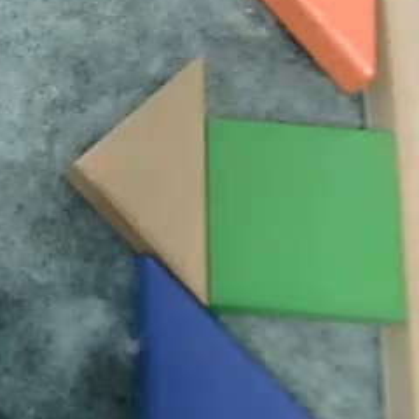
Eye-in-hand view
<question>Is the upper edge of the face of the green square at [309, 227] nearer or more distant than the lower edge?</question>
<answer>more distant</answer>
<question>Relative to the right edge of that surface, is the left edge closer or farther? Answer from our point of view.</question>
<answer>closer</answer>
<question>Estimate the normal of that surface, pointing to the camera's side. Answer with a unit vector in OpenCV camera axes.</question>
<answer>x=0.38, y=-0.23, z=-0.90</answer>
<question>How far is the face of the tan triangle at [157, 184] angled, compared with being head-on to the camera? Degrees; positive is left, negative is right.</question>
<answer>-21</answer>
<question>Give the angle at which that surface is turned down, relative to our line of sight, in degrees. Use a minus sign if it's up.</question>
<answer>-17</answer>
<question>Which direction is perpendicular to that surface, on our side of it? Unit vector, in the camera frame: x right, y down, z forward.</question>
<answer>x=0.39, y=-0.25, z=-0.88</answer>
